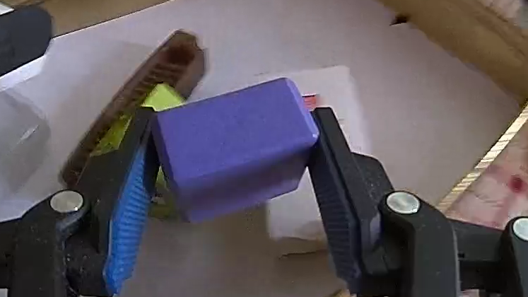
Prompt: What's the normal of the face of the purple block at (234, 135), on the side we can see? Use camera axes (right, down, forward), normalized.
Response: x=0.03, y=-0.47, z=-0.88

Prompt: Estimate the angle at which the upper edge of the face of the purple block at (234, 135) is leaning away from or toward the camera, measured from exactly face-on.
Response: away by 30°

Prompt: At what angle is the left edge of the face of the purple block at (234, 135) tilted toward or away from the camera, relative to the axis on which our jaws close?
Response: away by 2°

